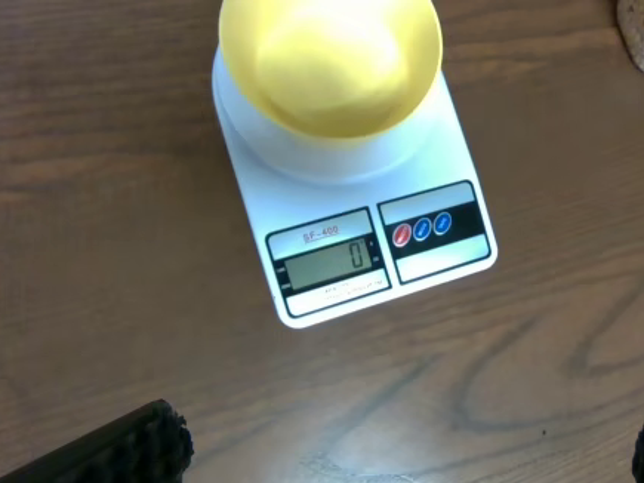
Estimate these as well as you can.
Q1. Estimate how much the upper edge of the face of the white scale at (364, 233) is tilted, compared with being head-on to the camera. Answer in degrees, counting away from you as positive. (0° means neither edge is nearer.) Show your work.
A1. Normal (right, down, forward): [0.04, -0.07, -1.00]
Result: 5

